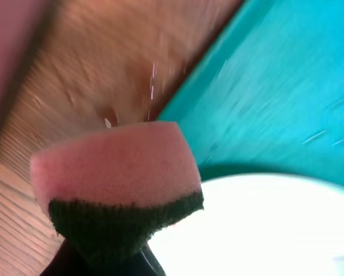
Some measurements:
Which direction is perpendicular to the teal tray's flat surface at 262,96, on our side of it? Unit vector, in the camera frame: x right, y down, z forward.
x=0.06, y=0.23, z=-0.97
